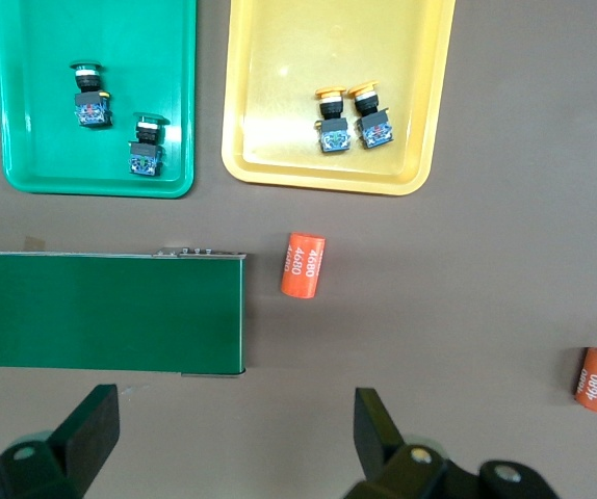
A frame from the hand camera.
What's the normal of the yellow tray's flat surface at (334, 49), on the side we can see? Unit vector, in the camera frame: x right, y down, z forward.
[0.04, 0.17, -0.99]
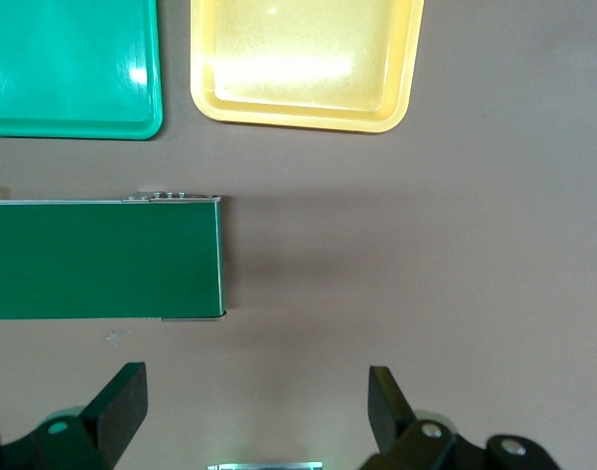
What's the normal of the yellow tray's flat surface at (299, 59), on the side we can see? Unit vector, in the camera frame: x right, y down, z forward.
[0.05, 0.28, -0.96]
